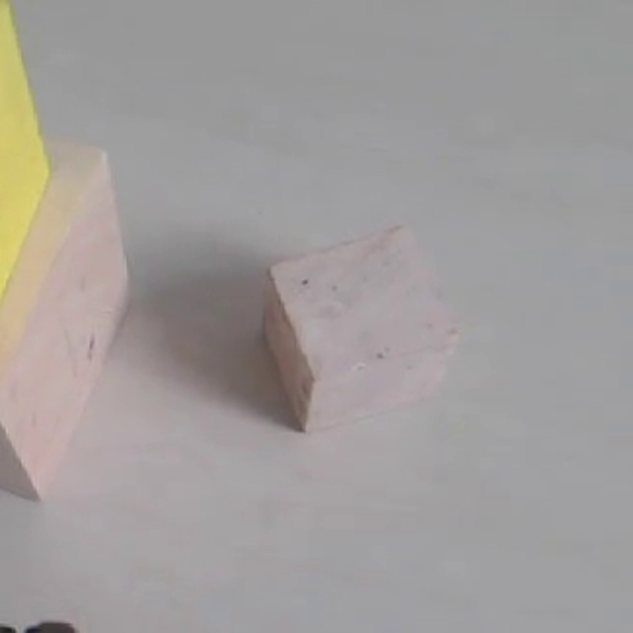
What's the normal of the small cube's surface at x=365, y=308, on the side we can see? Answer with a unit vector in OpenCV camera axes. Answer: (0.07, -0.48, -0.87)
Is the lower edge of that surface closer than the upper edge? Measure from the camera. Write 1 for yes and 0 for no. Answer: 1
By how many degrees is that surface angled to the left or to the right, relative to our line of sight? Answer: right by 7 degrees
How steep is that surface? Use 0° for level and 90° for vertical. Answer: 1 degree
